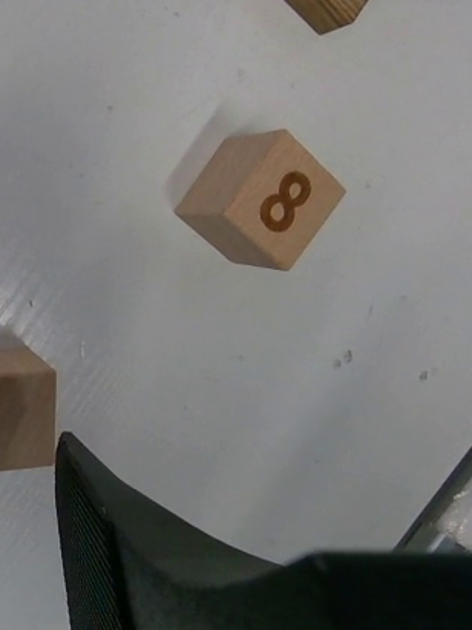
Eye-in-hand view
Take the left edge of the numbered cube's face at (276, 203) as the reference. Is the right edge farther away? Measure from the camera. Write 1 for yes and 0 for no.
1
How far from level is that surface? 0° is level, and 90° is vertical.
2 degrees.
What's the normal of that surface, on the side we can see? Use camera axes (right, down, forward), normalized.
x=0.53, y=0.19, z=-0.83
